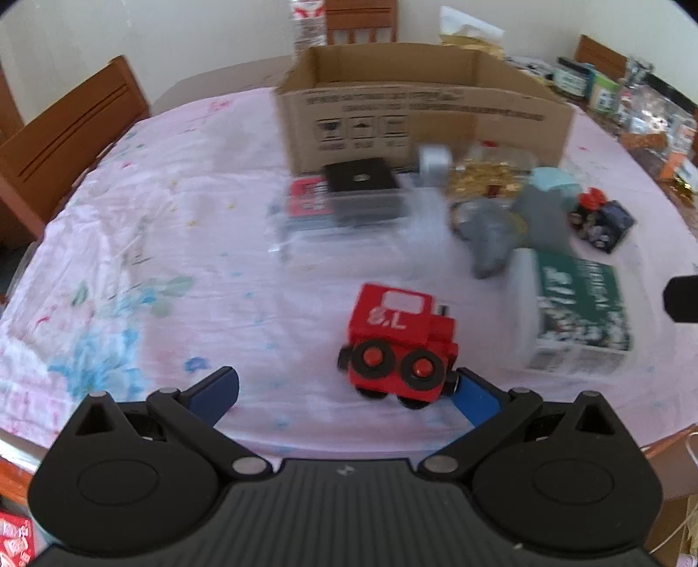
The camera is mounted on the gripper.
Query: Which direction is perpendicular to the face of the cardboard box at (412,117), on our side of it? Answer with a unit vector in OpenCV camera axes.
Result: (0.03, 0.78, -0.62)
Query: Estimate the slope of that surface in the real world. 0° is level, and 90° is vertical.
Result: 89 degrees
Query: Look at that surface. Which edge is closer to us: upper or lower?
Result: the upper edge
